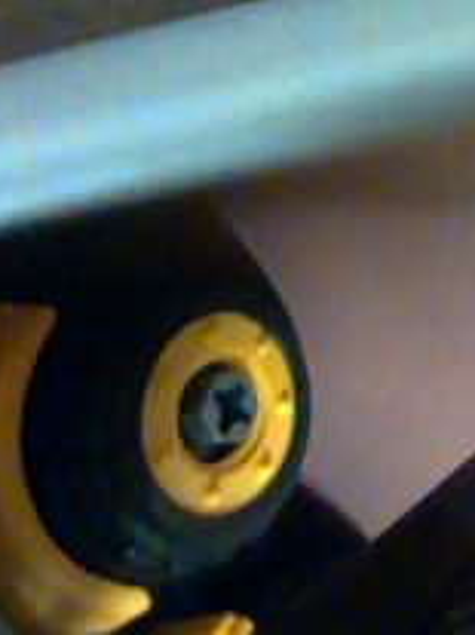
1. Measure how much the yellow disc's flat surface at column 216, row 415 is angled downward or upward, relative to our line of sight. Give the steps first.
Normal (right, down, forward): [0.66, -0.06, -0.75]
Result: 1° up.
